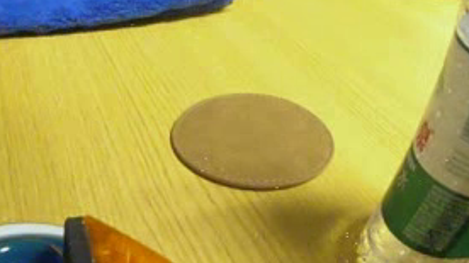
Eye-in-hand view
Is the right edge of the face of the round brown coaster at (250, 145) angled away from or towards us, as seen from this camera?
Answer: away
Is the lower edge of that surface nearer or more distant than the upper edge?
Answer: nearer
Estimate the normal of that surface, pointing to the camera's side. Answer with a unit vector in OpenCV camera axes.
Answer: [0.14, -0.78, -0.61]
